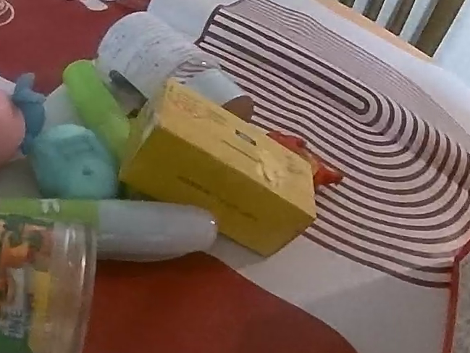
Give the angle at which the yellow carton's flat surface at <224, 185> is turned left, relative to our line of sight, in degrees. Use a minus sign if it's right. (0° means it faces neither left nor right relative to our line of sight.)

2

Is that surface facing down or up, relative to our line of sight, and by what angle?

40 degrees down

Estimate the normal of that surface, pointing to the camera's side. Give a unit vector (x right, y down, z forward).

x=-0.02, y=0.63, z=-0.78

